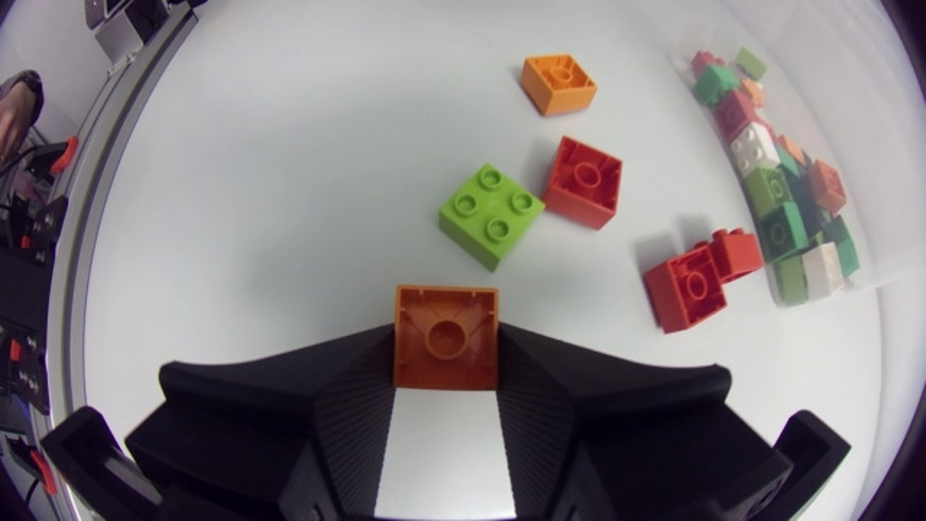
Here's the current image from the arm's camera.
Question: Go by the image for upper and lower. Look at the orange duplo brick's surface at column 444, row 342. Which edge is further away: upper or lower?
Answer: upper

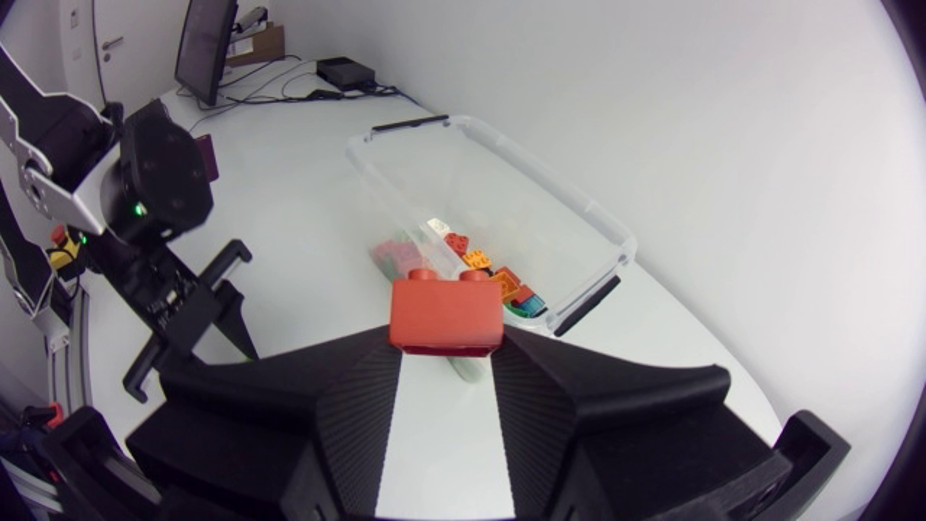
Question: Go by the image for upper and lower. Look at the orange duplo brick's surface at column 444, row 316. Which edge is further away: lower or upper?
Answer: upper

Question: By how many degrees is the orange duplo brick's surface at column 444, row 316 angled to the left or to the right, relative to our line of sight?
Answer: 3° left

